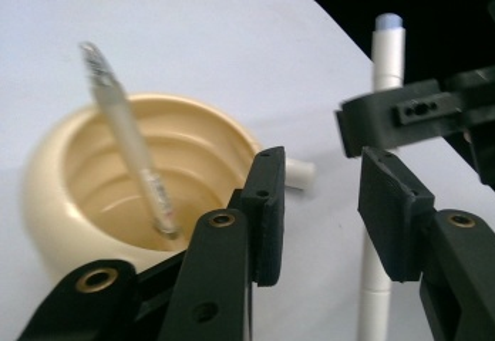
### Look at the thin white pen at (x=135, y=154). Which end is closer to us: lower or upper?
the upper end

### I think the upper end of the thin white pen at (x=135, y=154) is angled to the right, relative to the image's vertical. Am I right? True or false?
false

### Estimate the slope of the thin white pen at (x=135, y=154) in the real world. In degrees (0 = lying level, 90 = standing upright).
52 degrees

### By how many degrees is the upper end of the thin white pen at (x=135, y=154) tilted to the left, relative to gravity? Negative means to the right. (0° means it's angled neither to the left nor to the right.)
29

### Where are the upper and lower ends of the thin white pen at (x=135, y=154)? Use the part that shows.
(x=85, y=42) and (x=179, y=250)

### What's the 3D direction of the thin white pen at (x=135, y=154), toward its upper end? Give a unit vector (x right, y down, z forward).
x=-0.21, y=-0.85, z=-0.49

